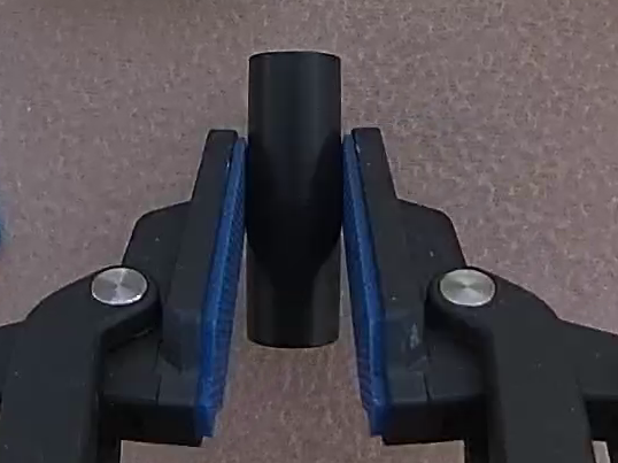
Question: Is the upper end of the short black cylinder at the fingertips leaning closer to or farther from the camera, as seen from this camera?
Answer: Closer.

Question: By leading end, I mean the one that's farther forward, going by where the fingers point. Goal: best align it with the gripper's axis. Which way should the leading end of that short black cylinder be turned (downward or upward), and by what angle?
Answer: Turn it down by 67 degrees.

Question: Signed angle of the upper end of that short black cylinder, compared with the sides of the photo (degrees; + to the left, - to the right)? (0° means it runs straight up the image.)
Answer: 0

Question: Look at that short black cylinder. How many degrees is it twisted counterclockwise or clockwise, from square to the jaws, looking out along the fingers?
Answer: 0 degrees.

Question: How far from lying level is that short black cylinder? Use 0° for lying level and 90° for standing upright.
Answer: 12 degrees.

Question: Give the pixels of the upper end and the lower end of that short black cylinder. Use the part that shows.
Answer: <292, 51> and <292, 348>

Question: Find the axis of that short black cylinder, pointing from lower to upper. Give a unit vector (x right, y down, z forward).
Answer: [0.00, -0.97, -0.22]

